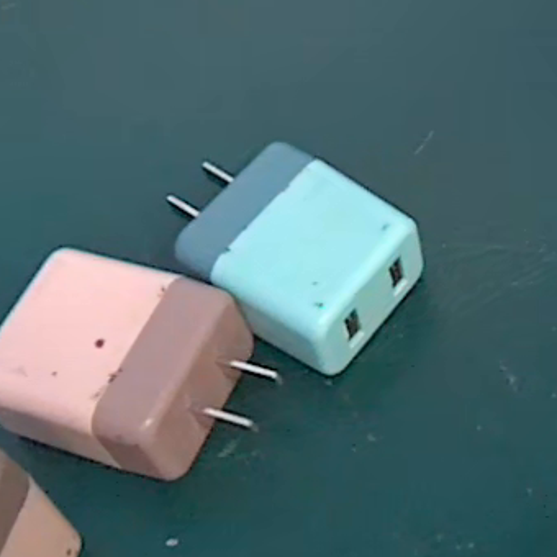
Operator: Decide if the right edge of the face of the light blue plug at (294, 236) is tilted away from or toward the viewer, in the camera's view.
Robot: Toward the viewer
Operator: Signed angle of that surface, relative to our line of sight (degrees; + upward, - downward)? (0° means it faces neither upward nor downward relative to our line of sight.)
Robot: 34
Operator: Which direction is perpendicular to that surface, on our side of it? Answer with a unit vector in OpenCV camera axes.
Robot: (-0.22, -0.52, -0.82)
